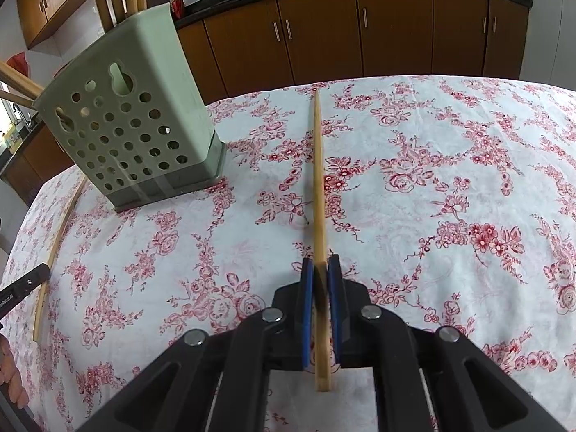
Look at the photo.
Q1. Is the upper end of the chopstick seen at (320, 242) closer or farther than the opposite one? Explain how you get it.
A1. Ends: upper (316, 91); lower (324, 391)
Axis, lower to upper (right, down, forward): (0.06, -0.78, 0.63)
Result: farther

